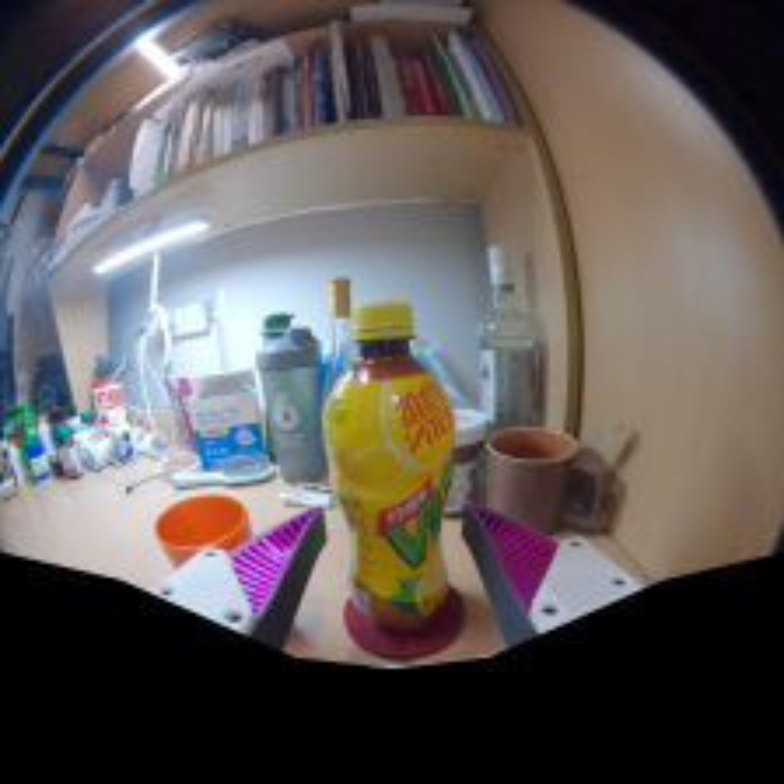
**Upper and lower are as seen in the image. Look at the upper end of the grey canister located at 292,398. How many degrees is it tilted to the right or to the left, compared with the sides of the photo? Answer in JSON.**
{"direction": "left", "degrees": 7}

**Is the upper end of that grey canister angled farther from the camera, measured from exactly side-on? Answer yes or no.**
no

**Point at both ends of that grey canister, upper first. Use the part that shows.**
283,311 and 306,483

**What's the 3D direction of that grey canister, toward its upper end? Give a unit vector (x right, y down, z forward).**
[-0.07, -0.98, -0.20]

